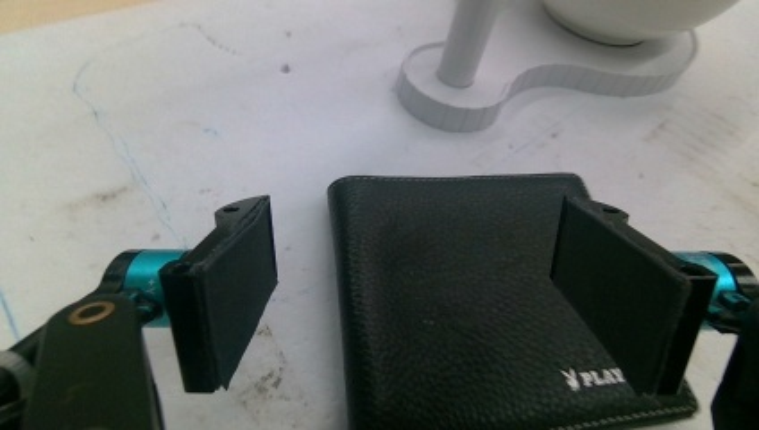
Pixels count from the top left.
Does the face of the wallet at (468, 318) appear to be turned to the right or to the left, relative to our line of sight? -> right
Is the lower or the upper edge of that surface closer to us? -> lower
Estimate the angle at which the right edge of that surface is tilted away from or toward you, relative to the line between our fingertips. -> away by 7 deg
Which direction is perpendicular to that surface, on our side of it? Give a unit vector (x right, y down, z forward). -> x=0.13, y=-0.54, z=-0.83
